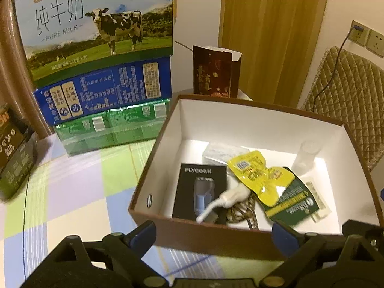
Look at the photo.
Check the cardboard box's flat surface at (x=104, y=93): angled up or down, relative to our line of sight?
Down

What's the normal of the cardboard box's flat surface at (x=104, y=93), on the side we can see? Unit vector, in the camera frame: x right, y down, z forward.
[0.22, 0.67, -0.71]

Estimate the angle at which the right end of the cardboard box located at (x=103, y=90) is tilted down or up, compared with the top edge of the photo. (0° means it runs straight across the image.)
Up by 13 deg

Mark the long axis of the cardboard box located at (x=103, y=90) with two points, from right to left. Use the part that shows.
(x=171, y=78) and (x=37, y=110)

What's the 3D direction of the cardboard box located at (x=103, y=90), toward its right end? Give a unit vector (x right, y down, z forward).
[0.98, -0.15, 0.16]

